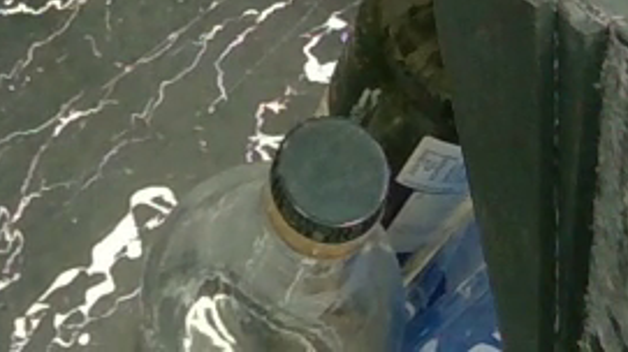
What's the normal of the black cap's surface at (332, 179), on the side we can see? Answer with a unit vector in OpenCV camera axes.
x=0.11, y=-0.29, z=-0.95
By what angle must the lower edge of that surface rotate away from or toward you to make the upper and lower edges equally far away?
Turn it 17° away from me
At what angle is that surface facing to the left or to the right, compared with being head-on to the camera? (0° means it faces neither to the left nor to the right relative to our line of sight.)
8° to the right
